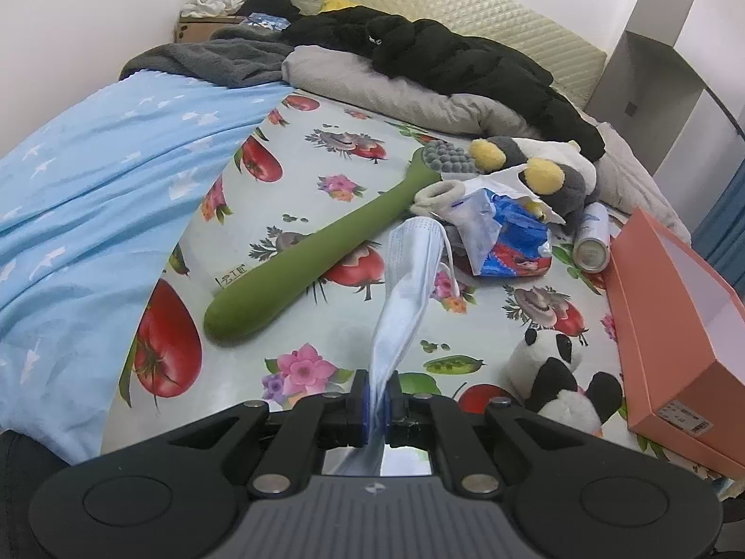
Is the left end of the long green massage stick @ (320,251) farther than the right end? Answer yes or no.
No
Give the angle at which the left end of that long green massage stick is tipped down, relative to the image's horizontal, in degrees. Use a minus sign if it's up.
36
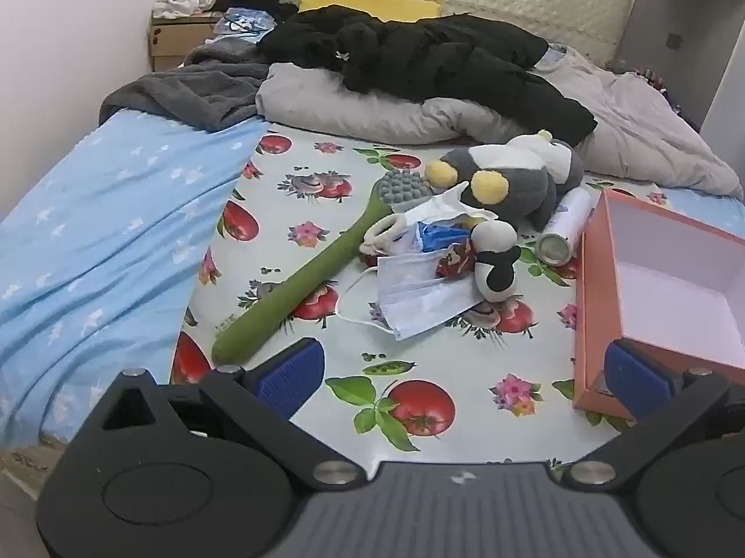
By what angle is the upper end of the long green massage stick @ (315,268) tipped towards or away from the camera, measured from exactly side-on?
41° away
